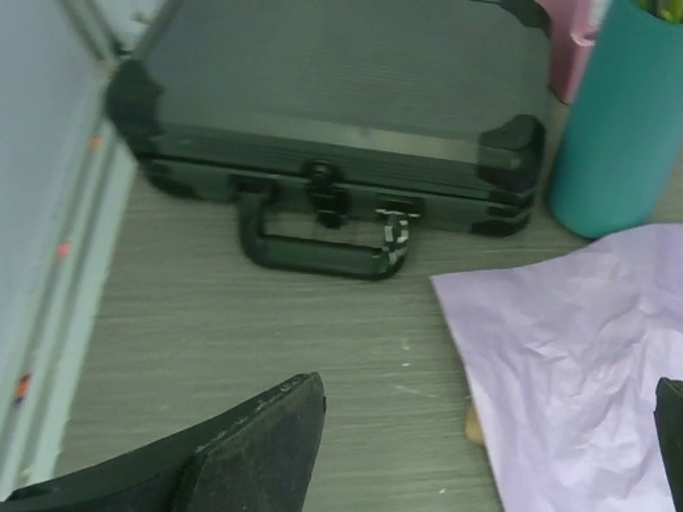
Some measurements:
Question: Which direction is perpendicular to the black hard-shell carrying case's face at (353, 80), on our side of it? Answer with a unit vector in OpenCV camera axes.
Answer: [-0.14, -0.55, -0.83]

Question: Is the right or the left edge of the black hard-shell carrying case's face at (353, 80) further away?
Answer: left

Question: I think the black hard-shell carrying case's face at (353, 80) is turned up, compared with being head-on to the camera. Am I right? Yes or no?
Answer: yes

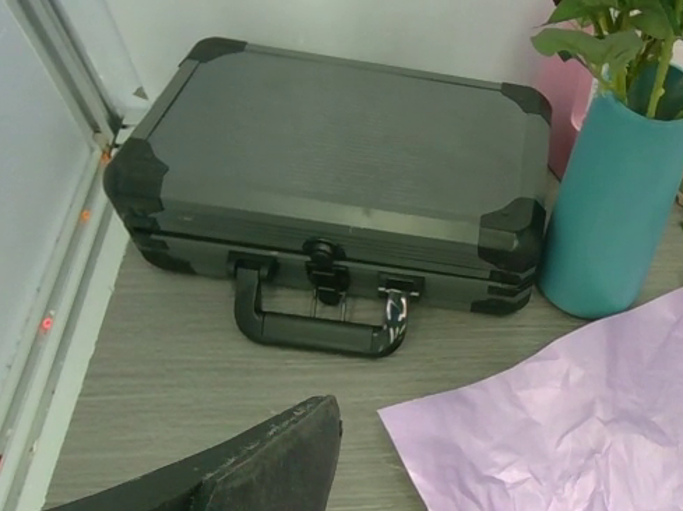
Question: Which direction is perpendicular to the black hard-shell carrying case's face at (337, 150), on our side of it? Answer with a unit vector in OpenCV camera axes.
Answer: [-0.10, -0.65, -0.76]

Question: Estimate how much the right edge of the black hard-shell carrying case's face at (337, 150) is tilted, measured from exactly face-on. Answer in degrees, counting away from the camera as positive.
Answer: -7

